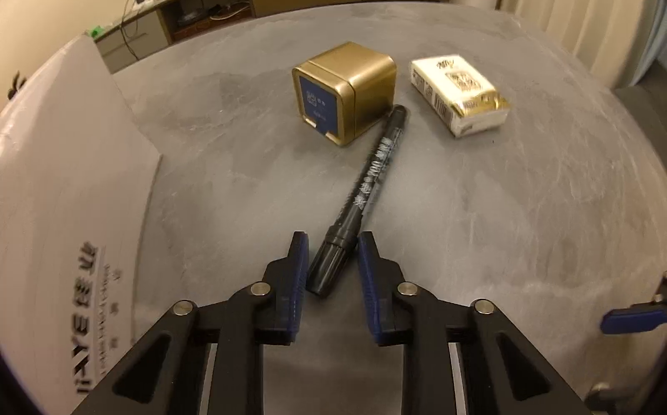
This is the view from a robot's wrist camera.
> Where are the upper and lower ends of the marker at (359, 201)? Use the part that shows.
(403, 106) and (312, 294)
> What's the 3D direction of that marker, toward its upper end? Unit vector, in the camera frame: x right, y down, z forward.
x=0.44, y=-0.81, z=0.40
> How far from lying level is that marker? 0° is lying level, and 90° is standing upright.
1 degree
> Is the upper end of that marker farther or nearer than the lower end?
farther
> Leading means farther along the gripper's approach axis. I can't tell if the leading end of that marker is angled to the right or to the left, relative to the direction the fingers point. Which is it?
right
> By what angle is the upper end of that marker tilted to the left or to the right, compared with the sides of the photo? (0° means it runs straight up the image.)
right by 26 degrees
